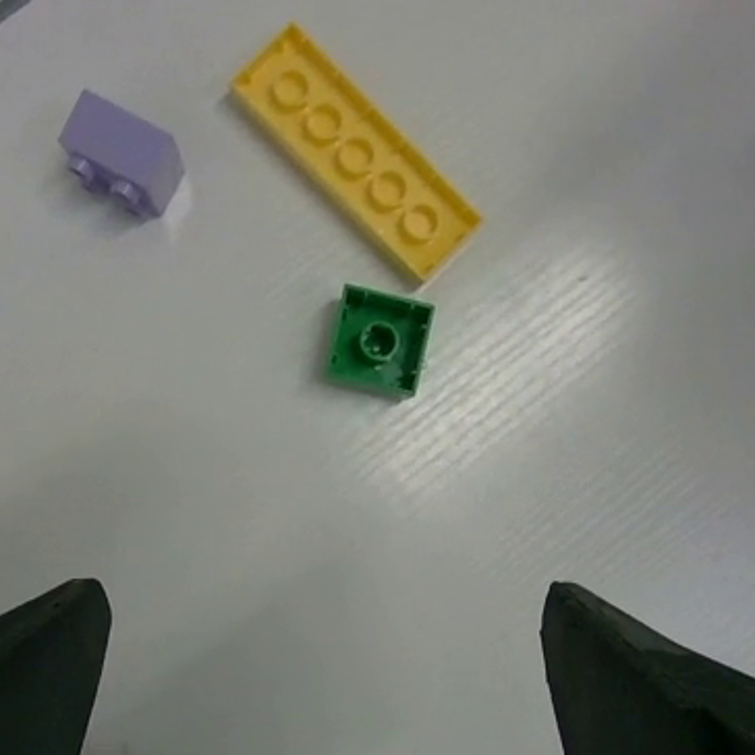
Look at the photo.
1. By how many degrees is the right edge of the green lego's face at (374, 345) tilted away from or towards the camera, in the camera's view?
towards by 2°
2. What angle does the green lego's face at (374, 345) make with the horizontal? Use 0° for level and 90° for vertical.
12°
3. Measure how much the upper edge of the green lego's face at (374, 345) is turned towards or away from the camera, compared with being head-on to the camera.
0°
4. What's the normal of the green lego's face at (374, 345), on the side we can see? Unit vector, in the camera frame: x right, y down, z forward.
[-0.04, 0.04, -1.00]
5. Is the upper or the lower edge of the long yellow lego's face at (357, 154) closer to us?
lower
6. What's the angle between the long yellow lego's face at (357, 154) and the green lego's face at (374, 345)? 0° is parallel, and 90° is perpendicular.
11°
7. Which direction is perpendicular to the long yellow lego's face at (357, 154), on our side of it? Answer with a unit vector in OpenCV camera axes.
[0.11, -0.09, -0.99]
